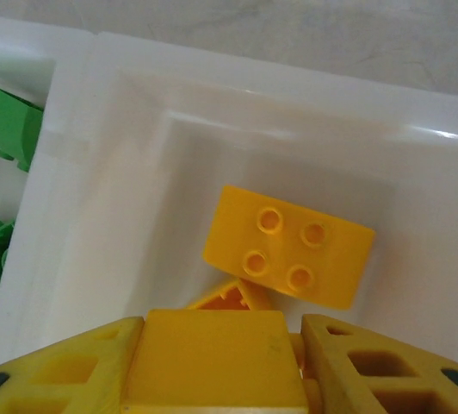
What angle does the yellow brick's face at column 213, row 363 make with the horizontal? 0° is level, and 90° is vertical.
59°

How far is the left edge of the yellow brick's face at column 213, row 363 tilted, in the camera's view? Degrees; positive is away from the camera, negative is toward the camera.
2

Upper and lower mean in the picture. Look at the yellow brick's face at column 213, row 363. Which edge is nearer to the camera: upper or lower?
lower

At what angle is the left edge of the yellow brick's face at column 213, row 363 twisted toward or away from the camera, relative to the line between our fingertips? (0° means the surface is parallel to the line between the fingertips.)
away by 1°

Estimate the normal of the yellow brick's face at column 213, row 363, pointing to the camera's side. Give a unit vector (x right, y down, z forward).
x=-0.01, y=-0.89, z=-0.46

